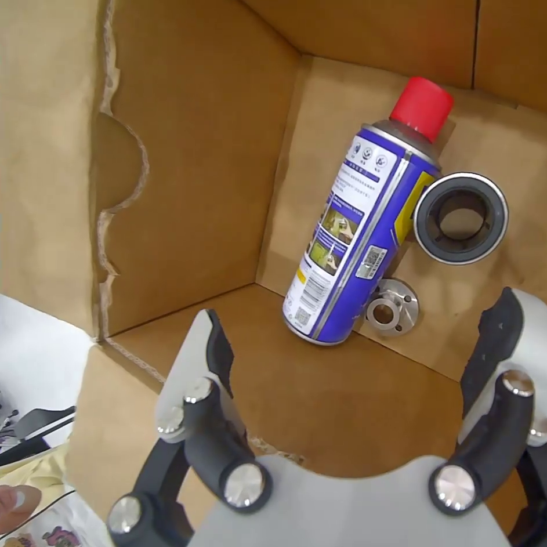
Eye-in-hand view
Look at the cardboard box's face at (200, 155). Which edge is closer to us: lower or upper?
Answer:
the upper edge
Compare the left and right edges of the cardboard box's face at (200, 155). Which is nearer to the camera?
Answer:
the left edge
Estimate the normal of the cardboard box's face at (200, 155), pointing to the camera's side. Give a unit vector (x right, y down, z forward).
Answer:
[0.76, 0.38, -0.52]
